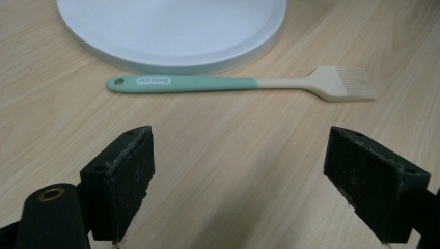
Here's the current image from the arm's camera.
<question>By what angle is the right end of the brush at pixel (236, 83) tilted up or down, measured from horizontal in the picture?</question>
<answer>0 degrees.</answer>
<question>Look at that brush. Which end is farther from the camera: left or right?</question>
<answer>The right end.</answer>
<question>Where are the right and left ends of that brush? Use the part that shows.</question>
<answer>(378, 83) and (106, 85)</answer>
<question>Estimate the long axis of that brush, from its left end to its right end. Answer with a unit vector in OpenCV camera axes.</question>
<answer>(0.99, -0.03, 0.11)</answer>
